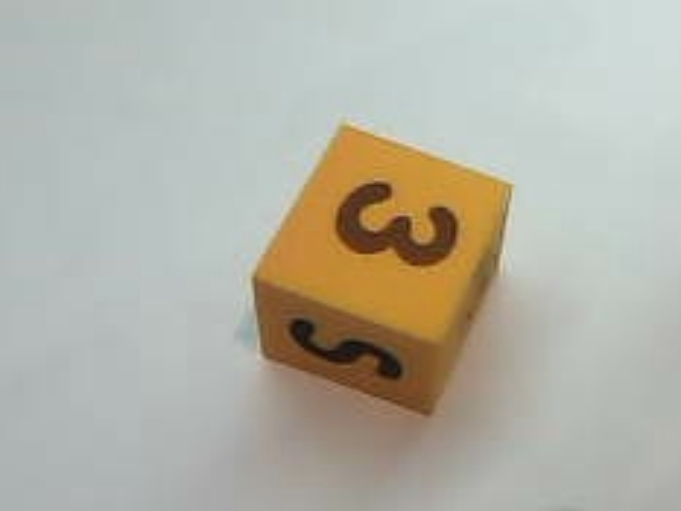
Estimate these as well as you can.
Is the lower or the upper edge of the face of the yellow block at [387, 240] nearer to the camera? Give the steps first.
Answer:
Normal (right, down, forward): [-0.01, -0.44, -0.90]
Result: the lower edge
